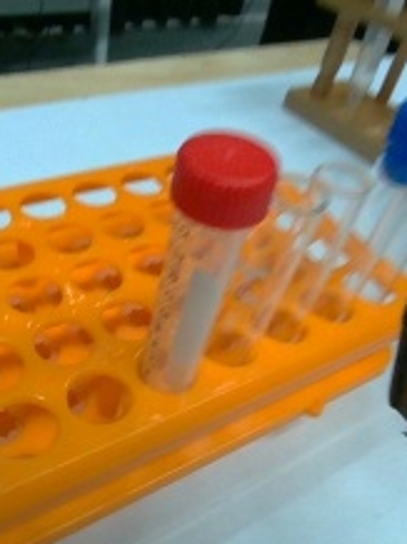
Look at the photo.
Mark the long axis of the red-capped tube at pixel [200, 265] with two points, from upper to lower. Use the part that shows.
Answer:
[240, 135] and [161, 390]
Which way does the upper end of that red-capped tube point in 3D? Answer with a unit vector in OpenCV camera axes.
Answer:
[0.21, -0.67, -0.71]
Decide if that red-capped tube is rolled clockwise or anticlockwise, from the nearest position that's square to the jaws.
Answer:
Clockwise
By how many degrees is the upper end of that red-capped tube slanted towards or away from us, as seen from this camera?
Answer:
48 deg towards
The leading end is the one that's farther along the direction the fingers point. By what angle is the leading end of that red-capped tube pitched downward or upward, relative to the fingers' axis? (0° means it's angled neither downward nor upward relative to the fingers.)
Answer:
57 deg down
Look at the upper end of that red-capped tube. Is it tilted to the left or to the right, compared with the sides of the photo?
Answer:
Right
